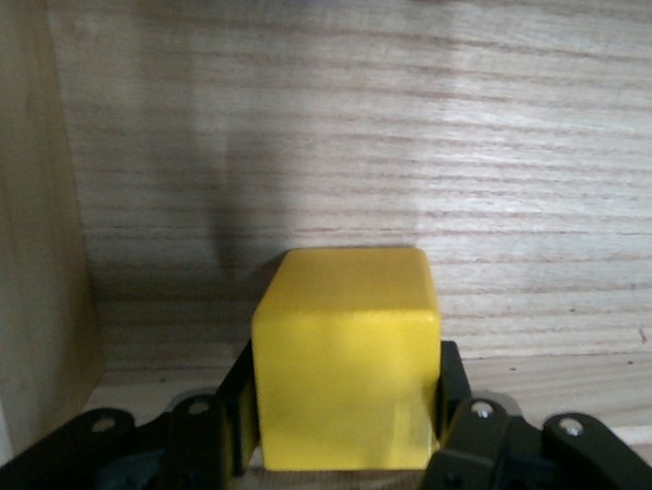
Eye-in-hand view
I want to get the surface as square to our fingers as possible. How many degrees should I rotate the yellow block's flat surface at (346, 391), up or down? turn it 5 degrees up
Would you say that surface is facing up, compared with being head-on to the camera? no
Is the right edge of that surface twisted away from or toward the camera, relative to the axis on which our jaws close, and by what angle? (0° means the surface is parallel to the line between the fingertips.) 2 degrees away from the camera
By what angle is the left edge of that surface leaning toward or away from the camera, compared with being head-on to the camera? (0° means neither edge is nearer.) 2 degrees away from the camera
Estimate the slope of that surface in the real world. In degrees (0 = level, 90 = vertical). 7 degrees
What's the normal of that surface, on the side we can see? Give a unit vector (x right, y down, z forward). x=-0.08, y=0.31, z=-0.95
